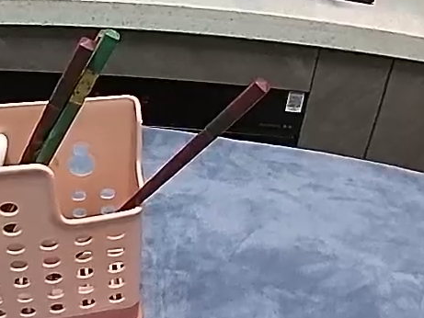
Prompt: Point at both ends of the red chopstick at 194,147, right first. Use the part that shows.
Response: 267,82 and 120,212

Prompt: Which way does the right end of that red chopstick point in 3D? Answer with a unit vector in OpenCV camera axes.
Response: x=0.59, y=-0.50, z=-0.63

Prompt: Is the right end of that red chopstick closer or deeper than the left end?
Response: closer

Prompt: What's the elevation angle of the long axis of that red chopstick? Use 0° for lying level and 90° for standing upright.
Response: 56°

